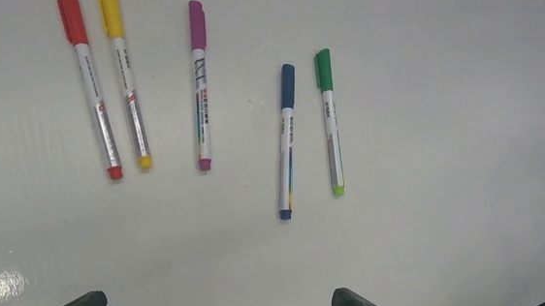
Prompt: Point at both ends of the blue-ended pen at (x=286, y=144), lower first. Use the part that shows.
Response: (x=285, y=219) and (x=288, y=64)

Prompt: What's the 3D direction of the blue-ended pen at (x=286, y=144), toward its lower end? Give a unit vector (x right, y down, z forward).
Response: [-0.01, 0.95, -0.32]

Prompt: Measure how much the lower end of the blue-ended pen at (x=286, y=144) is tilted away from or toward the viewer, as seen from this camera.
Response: 20 degrees toward the viewer.

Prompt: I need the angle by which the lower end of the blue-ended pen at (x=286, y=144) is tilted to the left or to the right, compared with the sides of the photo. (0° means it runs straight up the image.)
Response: 1 degree to the left.

